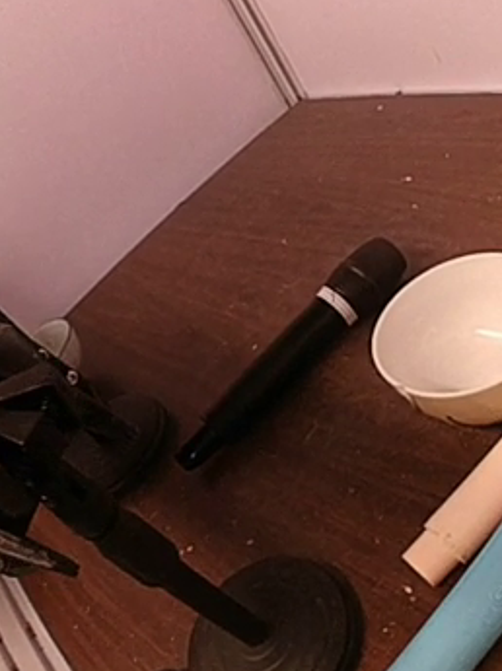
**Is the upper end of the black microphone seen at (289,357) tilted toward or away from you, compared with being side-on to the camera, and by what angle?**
away from me by 7 deg

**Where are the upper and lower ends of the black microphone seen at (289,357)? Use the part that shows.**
(397,248) and (183,467)

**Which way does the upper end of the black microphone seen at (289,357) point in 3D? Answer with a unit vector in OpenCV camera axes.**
[0.70, -0.70, 0.09]

